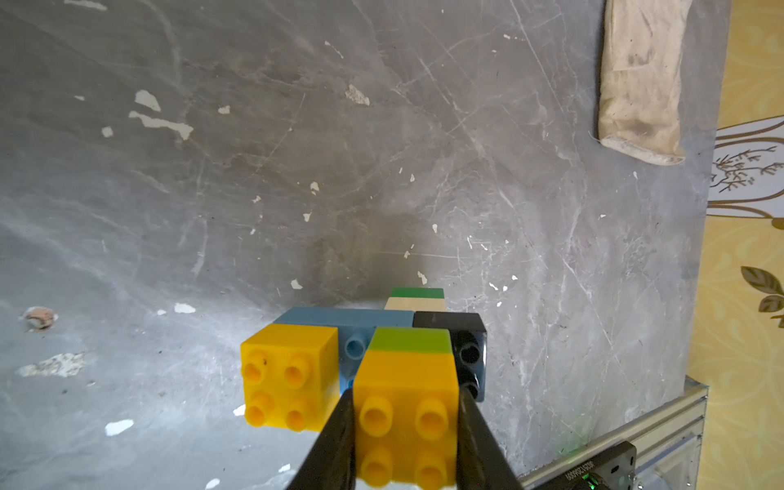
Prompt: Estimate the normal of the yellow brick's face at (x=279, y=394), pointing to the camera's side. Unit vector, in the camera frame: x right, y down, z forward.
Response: (-0.10, 0.02, -0.99)

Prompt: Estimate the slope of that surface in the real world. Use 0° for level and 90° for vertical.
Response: 30 deg

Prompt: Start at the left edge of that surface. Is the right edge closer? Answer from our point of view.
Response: Yes

